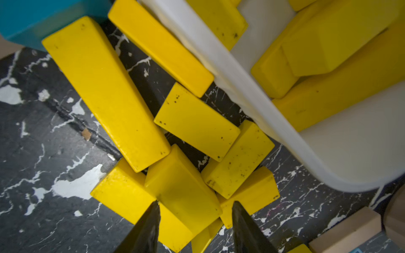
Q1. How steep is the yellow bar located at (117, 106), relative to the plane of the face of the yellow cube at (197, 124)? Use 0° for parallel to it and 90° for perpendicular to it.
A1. 1 degree.

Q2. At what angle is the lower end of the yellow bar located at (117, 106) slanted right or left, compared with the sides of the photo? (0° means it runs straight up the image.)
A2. 34 degrees right.

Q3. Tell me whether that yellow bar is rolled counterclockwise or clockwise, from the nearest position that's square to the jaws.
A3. Counterclockwise.

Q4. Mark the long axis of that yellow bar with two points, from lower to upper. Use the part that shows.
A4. (155, 163) and (62, 23)

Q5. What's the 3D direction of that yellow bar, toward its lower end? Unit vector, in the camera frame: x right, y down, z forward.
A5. [0.44, 0.84, 0.32]

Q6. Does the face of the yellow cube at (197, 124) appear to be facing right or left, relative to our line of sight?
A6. Right.

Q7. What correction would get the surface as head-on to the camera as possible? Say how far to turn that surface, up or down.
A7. Turn it 16 degrees up.

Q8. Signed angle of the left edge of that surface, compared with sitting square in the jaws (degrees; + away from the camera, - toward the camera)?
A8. -9

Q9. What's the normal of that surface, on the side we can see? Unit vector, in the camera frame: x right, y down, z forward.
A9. [0.19, 0.28, -0.94]

